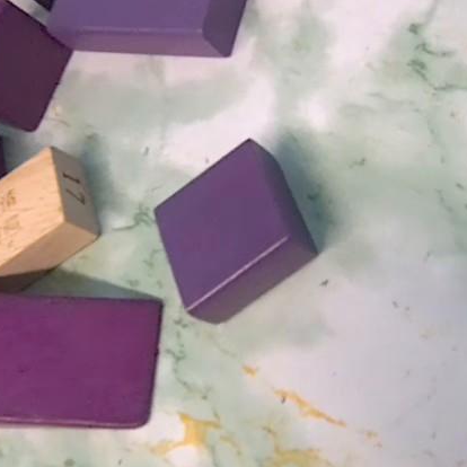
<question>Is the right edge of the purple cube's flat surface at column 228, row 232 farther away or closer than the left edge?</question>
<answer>closer</answer>
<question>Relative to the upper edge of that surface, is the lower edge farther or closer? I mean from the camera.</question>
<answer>closer</answer>
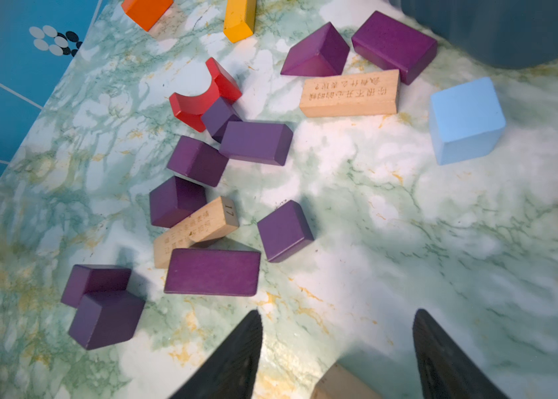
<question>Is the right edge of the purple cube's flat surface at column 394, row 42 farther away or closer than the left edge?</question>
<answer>closer</answer>
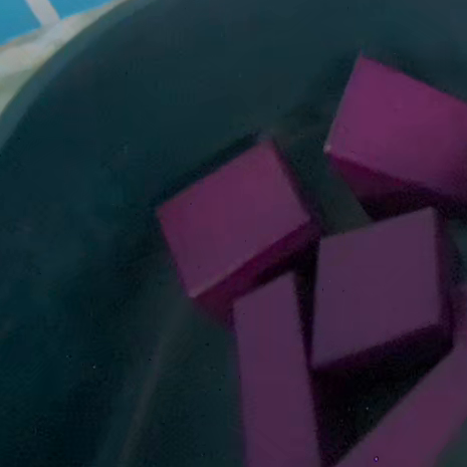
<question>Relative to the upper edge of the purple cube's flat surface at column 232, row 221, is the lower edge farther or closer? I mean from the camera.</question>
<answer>closer</answer>
